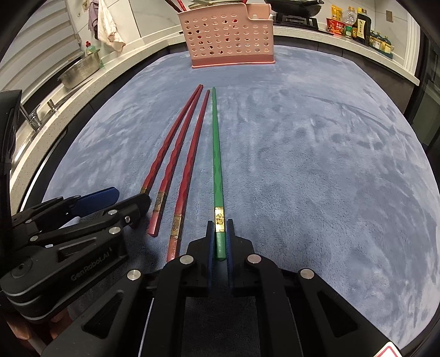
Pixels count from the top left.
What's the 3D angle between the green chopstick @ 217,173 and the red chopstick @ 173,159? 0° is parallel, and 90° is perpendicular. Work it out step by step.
Ends: upper 214,87; lower 221,260
Axis, lower to upper (right, down, forward): [-0.04, -0.82, 0.57]
Other ends: upper 202,85; lower 152,236
Other axis, lower to upper: [0.10, -0.83, 0.55]
Result: 8 deg

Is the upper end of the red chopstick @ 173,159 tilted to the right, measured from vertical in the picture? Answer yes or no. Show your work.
Ends: upper 202,85; lower 152,236
Result: Yes

